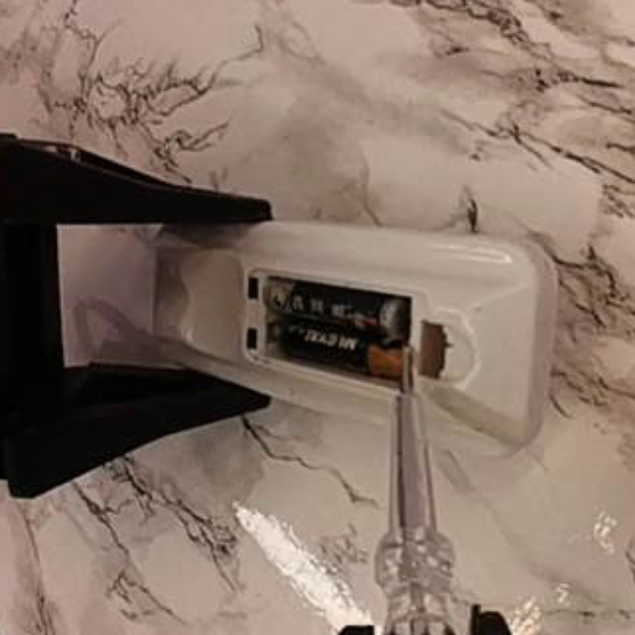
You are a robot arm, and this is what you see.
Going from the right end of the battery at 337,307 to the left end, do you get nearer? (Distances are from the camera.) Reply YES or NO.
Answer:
NO
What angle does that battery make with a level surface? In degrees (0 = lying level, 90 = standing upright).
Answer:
10°
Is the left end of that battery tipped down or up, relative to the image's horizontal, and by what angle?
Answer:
13° up
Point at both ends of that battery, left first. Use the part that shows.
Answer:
264,290 and 410,323
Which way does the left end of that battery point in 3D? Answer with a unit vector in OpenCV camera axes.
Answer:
x=-0.74, y=-0.18, z=0.65
